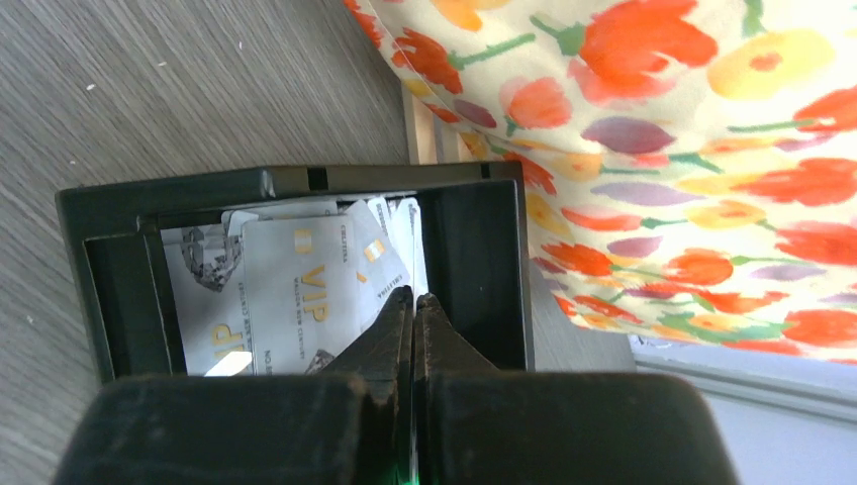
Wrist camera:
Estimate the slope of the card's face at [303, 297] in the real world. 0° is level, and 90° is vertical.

6°

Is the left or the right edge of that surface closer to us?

the left edge

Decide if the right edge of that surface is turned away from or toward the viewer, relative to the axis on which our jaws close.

away from the viewer

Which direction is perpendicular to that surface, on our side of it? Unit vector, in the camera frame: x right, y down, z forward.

[0.66, 0.00, -0.75]

